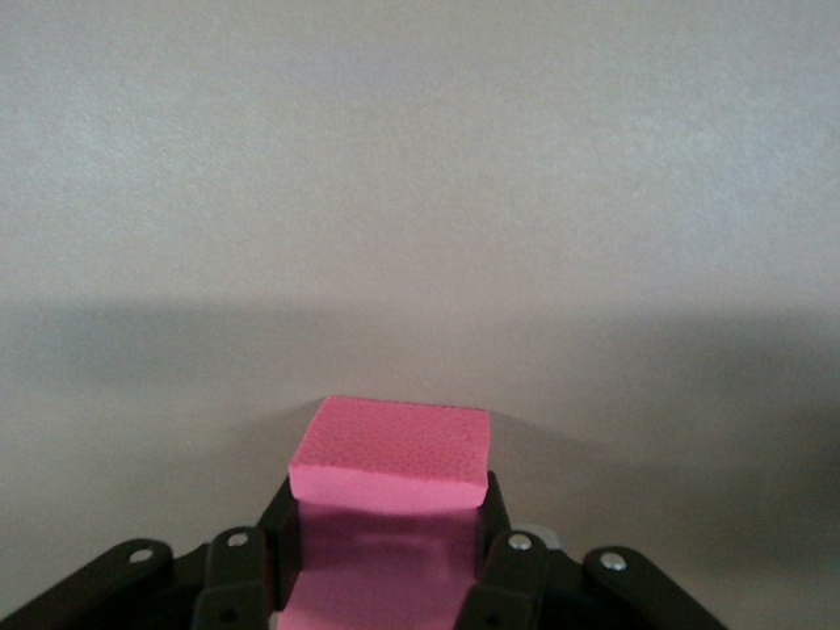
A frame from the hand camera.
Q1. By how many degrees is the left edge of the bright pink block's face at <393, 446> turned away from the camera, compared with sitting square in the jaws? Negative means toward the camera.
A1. -7

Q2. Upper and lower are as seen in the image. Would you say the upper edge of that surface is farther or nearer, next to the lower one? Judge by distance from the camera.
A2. farther

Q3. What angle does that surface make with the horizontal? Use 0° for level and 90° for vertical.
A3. 83°

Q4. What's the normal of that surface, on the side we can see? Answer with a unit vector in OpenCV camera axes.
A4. x=0.11, y=-0.96, z=-0.26

